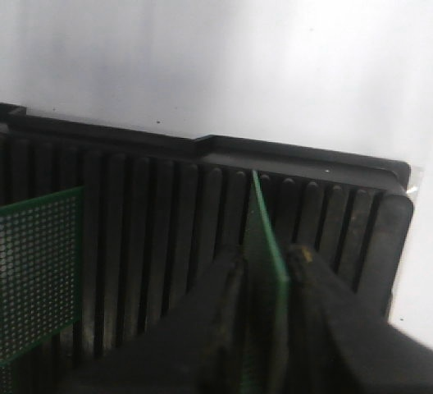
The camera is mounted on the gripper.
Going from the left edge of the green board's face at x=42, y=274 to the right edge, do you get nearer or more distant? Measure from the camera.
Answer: More distant
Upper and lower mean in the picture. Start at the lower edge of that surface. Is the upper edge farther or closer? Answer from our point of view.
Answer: Closer
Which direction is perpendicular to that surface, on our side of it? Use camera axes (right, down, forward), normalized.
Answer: [0.83, 0.26, -0.49]
